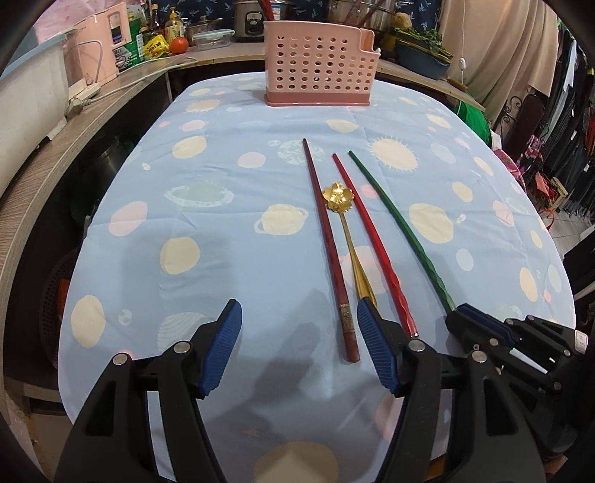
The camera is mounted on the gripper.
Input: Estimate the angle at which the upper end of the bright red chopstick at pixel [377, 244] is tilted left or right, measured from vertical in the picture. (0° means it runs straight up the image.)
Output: Left by 23 deg
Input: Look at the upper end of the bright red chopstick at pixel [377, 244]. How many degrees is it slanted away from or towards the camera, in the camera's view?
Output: Away by 30 deg
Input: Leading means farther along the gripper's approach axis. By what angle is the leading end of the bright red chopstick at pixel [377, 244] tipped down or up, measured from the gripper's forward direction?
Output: Up by 42 deg
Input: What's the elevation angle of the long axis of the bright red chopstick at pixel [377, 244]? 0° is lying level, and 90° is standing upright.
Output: 0 deg
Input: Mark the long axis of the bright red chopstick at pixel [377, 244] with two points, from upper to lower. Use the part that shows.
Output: [334, 154] and [411, 337]
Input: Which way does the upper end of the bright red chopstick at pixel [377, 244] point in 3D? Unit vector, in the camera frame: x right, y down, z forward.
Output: (-0.20, -0.83, 0.53)
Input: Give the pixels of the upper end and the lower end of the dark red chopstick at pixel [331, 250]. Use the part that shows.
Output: [303, 139] and [353, 363]
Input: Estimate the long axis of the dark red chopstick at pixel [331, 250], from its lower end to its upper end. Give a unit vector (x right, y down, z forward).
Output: (-0.12, -0.83, 0.54)
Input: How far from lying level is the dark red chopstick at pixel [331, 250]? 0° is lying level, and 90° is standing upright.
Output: 0 deg
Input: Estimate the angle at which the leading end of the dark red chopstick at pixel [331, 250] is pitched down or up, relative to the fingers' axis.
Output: Up by 41 deg
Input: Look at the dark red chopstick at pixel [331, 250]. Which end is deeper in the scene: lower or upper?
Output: Upper
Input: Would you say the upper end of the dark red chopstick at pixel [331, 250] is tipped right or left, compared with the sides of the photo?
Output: Left
